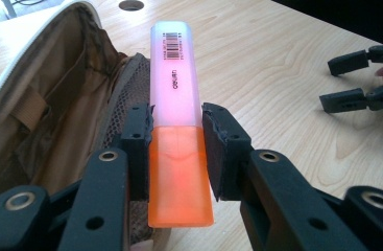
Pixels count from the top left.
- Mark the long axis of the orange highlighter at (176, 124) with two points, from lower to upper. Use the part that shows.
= (180, 226) and (171, 20)
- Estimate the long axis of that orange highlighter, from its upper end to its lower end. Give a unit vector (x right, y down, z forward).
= [0.07, 0.87, -0.49]
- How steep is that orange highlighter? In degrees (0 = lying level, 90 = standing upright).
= 9°.
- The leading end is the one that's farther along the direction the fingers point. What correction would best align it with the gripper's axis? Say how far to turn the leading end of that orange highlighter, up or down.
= Turn it down by 43°.
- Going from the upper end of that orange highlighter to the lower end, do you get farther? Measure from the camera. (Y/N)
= N
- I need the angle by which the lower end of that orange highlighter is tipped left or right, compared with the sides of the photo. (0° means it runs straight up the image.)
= Right by 2°.
